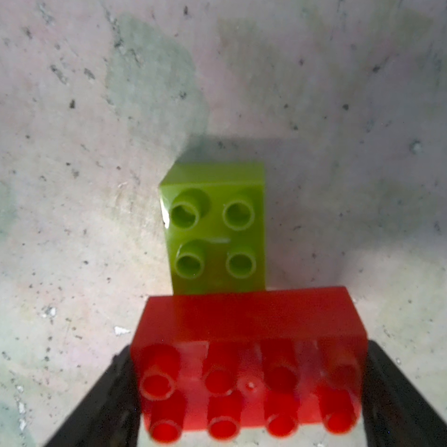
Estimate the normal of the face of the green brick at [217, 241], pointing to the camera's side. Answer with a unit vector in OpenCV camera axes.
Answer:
[0.04, 0.38, -0.92]
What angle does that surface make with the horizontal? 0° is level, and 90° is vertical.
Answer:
9 deg
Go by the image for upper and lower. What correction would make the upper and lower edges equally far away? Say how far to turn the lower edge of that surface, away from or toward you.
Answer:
turn it 25 deg toward me
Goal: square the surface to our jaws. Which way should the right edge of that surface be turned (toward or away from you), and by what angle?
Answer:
turn it 6 deg toward me
